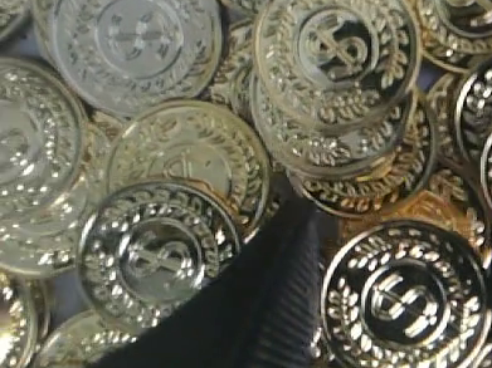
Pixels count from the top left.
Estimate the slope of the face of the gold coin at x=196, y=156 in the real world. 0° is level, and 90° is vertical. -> 4°
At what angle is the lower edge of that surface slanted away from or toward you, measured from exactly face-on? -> Away by 7°
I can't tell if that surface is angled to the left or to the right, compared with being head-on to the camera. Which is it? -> Left
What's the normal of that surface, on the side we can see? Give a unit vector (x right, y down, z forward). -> x=-0.17, y=0.17, z=-0.97
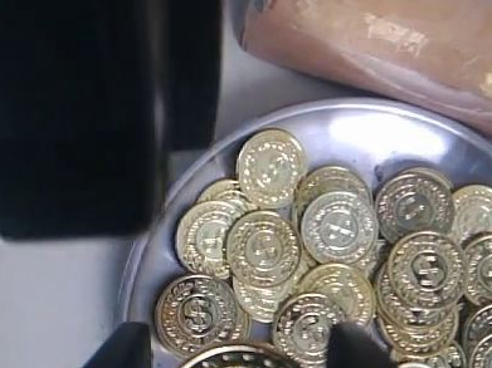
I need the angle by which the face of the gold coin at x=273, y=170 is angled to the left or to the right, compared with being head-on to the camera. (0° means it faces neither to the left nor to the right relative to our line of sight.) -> Right by 19°
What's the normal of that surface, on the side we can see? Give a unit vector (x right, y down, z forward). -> x=0.29, y=-0.02, z=-0.96
